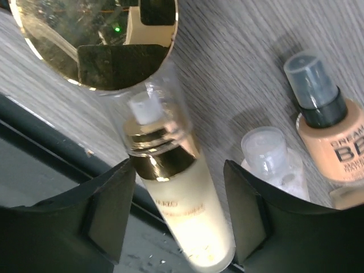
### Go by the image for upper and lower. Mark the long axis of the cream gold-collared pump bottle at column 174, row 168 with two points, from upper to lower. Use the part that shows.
column 134, row 74 and column 219, row 272

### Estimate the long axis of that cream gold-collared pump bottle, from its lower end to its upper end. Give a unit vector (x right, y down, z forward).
(-0.31, -0.84, -0.45)

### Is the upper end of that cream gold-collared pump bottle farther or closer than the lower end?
Closer

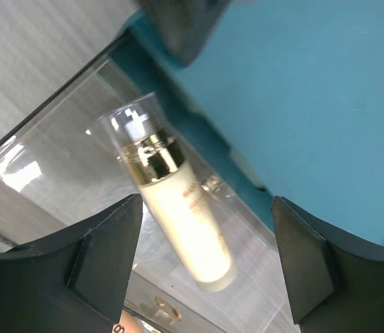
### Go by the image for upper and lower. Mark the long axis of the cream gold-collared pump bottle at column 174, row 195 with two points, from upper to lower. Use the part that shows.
column 126, row 104 and column 223, row 287

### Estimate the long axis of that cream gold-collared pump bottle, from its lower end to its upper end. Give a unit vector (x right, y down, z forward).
(-0.42, -0.86, -0.29)

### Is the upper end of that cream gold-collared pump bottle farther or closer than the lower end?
Closer

